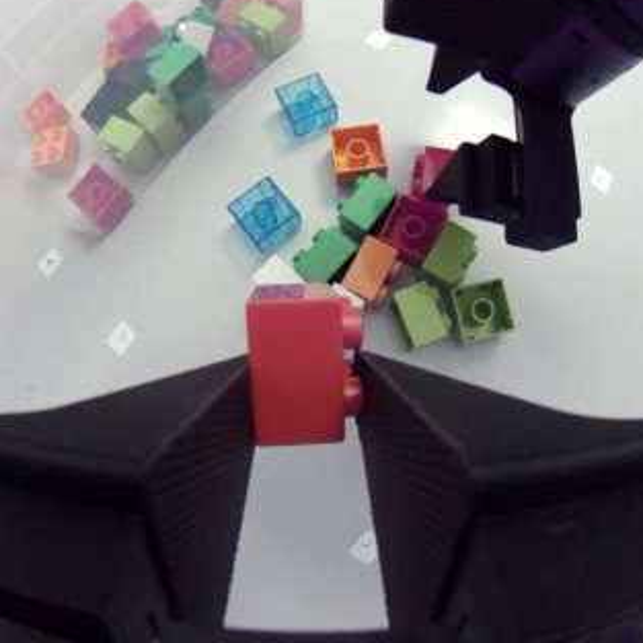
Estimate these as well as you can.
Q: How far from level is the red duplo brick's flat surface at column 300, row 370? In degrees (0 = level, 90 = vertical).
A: 22°
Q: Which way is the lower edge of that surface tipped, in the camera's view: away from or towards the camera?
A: Away
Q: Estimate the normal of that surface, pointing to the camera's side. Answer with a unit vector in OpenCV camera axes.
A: [0.03, 0.23, -0.97]
